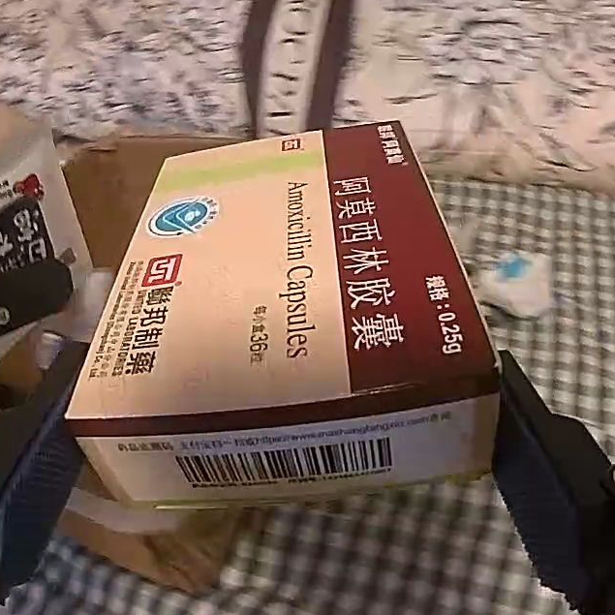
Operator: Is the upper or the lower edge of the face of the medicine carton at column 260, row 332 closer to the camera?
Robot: lower
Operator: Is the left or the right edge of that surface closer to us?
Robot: right
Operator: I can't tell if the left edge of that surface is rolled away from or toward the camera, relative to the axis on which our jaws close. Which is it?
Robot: away
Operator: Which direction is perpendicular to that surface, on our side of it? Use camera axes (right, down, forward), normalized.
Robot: [-0.15, -0.72, -0.68]
